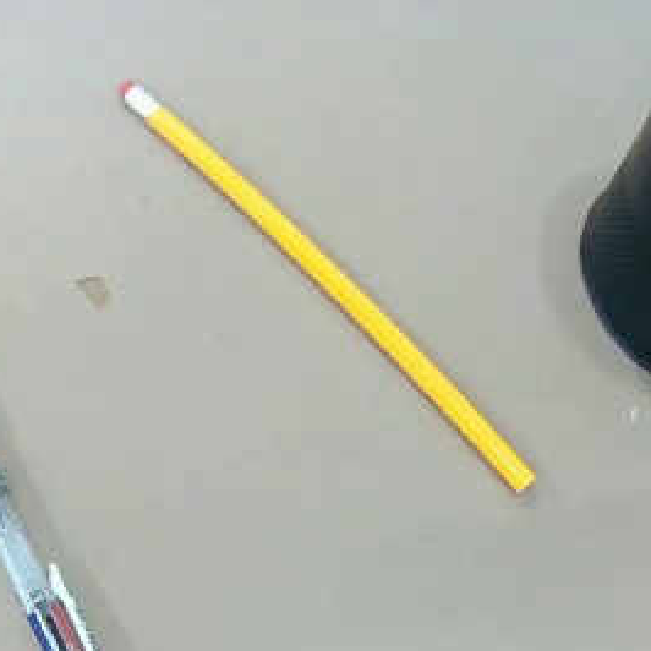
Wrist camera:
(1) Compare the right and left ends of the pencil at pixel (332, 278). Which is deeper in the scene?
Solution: the left end
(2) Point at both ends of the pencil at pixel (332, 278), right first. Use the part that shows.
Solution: (526, 487) and (121, 86)
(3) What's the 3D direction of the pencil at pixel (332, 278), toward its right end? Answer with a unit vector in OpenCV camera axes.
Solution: (0.67, 0.69, -0.27)
